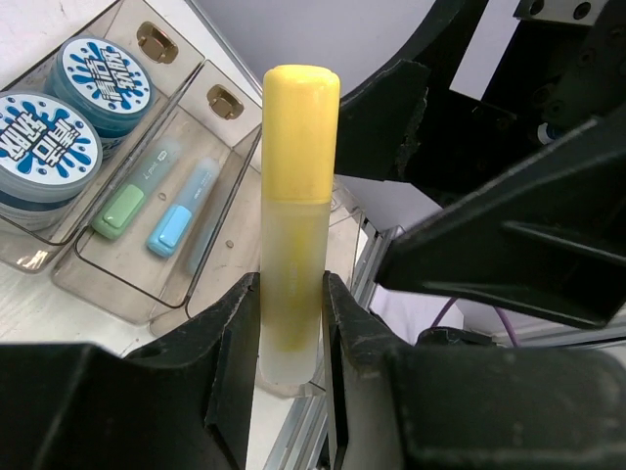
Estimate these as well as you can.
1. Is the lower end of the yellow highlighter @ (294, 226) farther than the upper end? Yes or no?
yes
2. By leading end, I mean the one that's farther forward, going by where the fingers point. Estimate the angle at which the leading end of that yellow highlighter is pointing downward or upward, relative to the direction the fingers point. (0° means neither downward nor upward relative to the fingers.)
61° upward
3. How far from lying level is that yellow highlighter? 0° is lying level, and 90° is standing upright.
36°
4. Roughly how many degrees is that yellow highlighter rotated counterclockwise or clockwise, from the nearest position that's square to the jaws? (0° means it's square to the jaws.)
3° clockwise
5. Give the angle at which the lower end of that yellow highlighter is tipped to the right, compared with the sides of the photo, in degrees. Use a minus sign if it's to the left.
-2
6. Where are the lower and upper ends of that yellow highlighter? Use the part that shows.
(288, 383) and (300, 65)
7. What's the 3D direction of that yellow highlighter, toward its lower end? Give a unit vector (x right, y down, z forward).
[-0.05, 0.93, 0.37]
